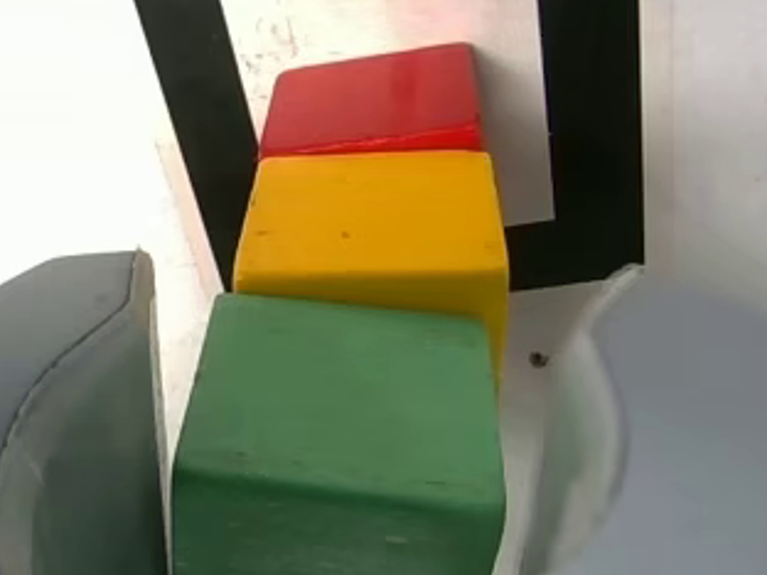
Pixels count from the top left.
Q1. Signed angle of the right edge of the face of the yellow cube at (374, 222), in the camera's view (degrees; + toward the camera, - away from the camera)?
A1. 4

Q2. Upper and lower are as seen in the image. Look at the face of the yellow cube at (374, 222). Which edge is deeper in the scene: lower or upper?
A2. The upper edge

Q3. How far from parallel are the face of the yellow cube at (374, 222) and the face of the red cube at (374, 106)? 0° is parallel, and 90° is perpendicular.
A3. 4°

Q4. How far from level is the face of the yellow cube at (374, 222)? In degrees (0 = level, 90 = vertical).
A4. 89°

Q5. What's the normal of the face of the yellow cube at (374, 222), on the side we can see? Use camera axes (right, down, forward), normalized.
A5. [-0.02, -0.82, -0.57]

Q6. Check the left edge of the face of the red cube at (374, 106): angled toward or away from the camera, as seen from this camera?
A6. Away from the camera

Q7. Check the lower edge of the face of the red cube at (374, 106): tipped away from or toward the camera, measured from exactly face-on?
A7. Toward the camera

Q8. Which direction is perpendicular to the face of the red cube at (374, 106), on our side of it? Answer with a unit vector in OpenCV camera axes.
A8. [-0.10, -0.81, -0.58]

